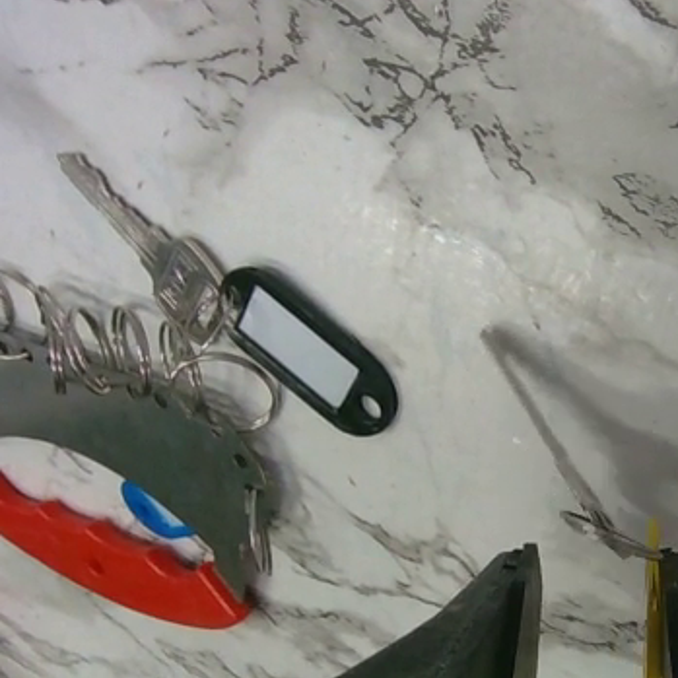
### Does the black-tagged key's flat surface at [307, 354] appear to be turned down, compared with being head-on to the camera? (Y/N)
Y

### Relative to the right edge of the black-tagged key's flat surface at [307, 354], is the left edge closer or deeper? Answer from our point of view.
Deeper

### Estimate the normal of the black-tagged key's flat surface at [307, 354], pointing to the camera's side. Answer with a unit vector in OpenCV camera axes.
x=-0.60, y=0.31, z=-0.73

